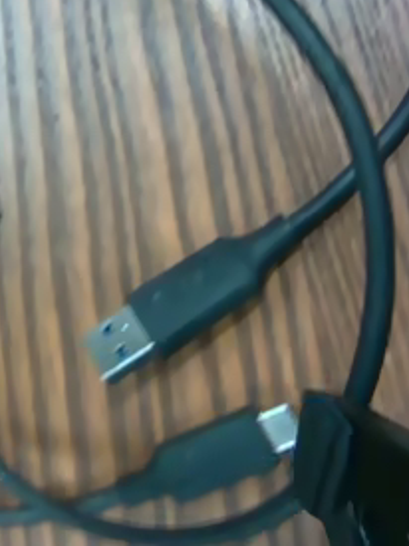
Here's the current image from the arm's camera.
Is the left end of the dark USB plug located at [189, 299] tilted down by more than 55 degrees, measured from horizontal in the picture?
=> Nope
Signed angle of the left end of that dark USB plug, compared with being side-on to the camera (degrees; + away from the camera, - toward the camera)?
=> 0
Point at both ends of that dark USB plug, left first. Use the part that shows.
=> [93, 365] and [289, 229]
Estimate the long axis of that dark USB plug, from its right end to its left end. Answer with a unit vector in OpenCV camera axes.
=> (-0.80, 0.59, -0.04)
